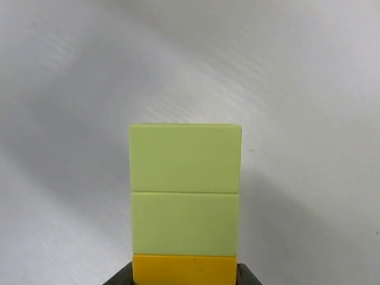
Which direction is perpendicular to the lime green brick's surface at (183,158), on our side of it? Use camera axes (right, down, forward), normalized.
[-0.09, 0.03, -1.00]
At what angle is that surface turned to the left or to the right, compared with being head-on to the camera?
to the left by 6°
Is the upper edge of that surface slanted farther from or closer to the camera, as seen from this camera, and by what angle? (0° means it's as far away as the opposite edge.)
closer to the camera by 4°
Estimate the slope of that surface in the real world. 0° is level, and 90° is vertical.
10°
